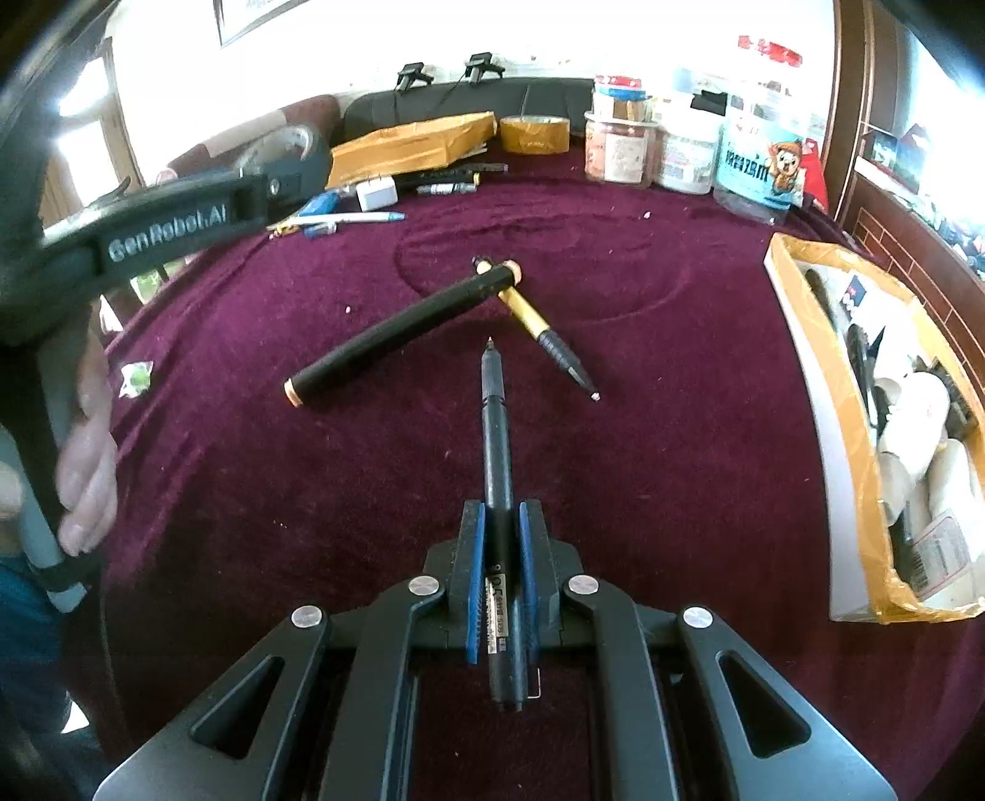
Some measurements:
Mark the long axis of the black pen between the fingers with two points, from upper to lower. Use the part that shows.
column 490, row 338 and column 509, row 711
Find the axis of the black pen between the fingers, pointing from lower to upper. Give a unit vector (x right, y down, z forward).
x=-0.03, y=-0.71, z=0.71
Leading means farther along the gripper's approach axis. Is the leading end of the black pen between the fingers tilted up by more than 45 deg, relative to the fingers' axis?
no
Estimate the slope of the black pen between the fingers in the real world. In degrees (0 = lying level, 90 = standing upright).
5 deg
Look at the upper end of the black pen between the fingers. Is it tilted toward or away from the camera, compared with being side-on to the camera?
away from the camera
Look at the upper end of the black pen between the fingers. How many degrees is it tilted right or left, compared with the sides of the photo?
left by 3 deg
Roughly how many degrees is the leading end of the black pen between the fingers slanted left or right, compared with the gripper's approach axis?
left by 3 deg
